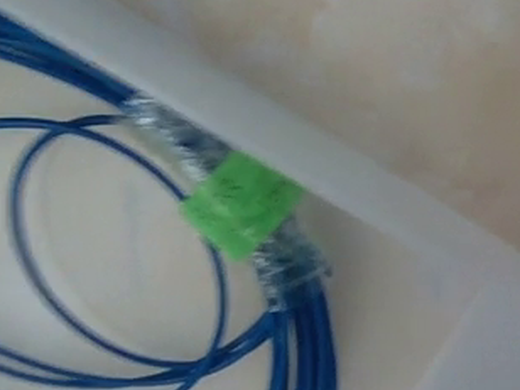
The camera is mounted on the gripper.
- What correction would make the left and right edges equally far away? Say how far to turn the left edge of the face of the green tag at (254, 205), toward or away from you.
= turn it away from me by 2°
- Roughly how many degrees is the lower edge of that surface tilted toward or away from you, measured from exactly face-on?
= toward by 1°
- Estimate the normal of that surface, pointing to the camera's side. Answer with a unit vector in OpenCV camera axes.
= (0.04, -0.03, -1.00)
